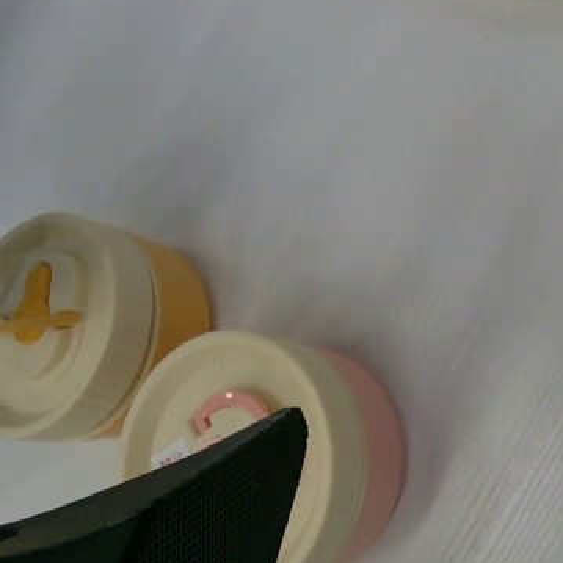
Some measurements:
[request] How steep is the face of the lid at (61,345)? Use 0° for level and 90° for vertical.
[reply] 4 degrees
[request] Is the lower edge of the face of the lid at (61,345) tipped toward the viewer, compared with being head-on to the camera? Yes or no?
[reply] yes
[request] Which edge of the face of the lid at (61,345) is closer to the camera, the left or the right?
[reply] the right edge
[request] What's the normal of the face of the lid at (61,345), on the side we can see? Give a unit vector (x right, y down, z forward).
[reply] (-0.58, -0.25, -0.77)
